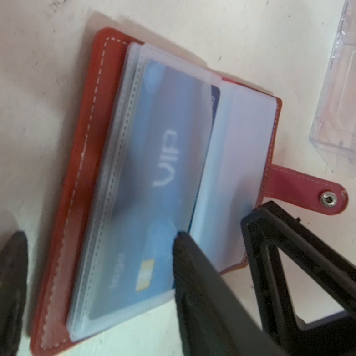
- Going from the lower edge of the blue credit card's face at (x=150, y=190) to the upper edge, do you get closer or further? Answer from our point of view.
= closer
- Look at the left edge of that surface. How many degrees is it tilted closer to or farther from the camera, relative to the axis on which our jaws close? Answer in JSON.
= {"direction": "closer", "degrees": 38}
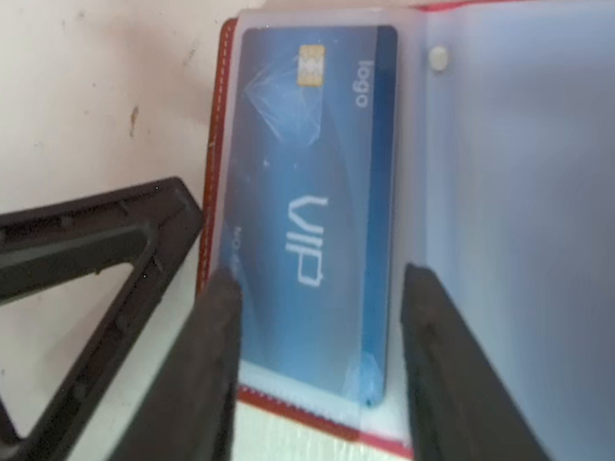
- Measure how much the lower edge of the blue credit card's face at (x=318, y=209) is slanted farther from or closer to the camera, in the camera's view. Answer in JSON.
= {"direction": "farther", "degrees": 4}
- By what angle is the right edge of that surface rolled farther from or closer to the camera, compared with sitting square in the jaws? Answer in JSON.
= {"direction": "closer", "degrees": 32}
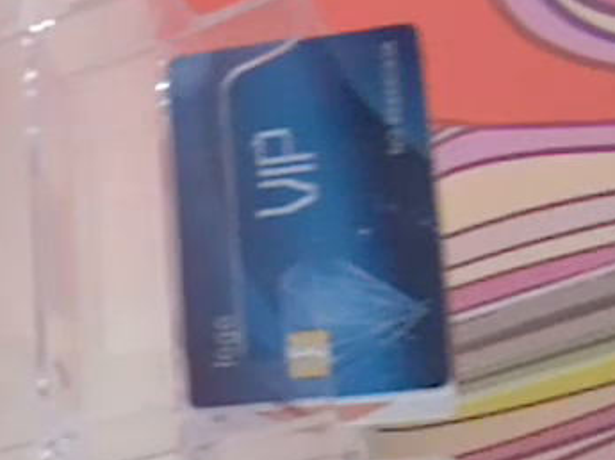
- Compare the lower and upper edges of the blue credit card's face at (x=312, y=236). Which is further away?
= upper
